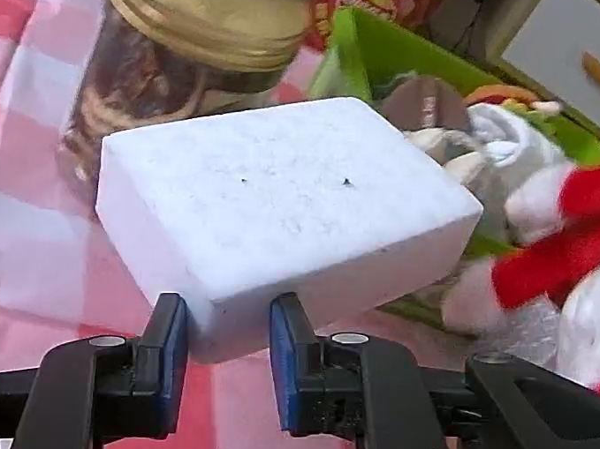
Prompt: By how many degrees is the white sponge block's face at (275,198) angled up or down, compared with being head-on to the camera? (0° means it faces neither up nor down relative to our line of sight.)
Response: up by 47 degrees

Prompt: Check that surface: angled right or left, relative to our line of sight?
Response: right

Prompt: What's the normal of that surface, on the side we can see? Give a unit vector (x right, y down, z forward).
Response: (0.19, -0.69, -0.69)

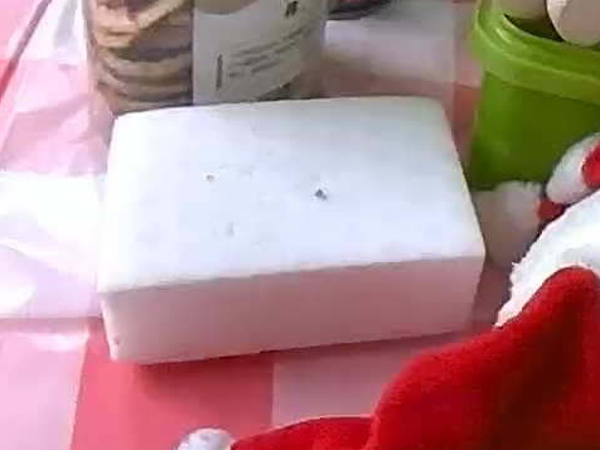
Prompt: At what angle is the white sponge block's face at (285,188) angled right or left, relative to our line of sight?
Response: 0 degrees

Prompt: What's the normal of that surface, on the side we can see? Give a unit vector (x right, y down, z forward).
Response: (0.01, -0.72, -0.70)

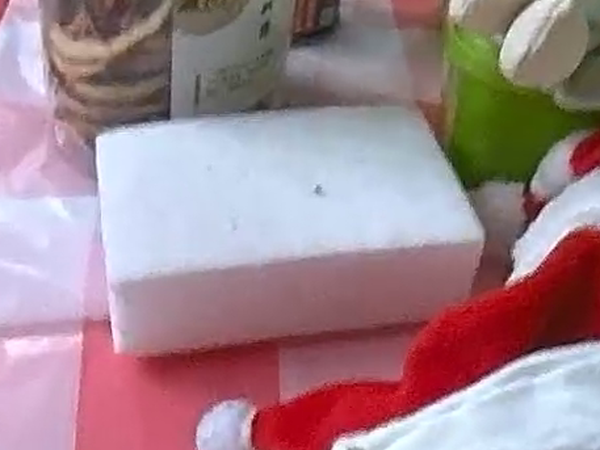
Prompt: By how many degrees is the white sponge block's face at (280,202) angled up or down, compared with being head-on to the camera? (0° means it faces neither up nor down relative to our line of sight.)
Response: up by 51 degrees

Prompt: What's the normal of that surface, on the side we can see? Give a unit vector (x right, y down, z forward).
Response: (0.06, -0.76, -0.65)

